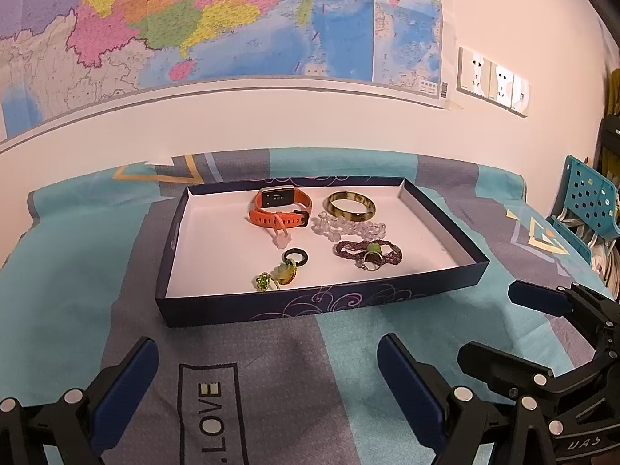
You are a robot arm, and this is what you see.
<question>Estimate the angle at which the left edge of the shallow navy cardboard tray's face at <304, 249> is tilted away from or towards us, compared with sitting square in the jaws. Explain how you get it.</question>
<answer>Normal (right, down, forward): (0.09, -0.82, -0.57)
Line between the fingertips: (0.99, 0.02, 0.17)
Result: away by 1°</answer>
